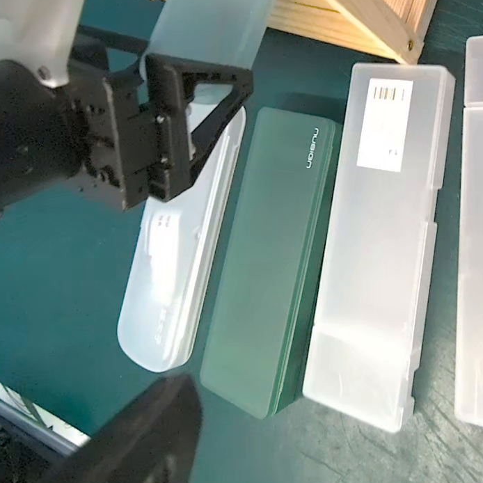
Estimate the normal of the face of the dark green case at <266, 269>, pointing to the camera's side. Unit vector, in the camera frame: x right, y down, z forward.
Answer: x=-0.68, y=-0.02, z=-0.73
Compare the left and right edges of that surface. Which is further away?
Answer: the left edge
